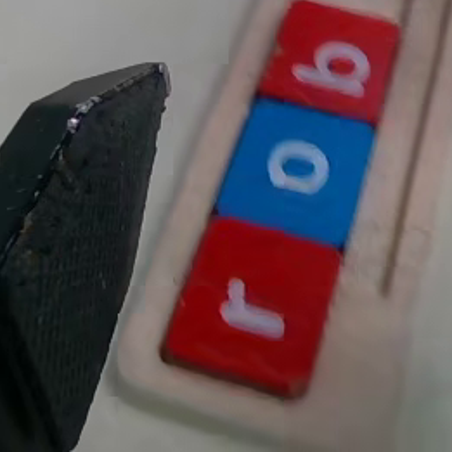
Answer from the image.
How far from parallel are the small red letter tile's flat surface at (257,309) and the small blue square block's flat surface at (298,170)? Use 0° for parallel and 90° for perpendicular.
1°
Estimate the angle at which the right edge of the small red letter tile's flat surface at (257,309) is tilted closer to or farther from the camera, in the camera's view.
Closer by 2°
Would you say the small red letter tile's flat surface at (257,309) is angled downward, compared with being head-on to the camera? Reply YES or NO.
NO
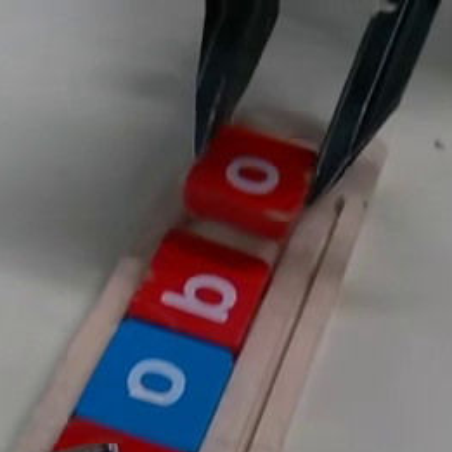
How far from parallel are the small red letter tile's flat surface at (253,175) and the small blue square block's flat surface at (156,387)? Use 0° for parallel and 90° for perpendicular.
5°
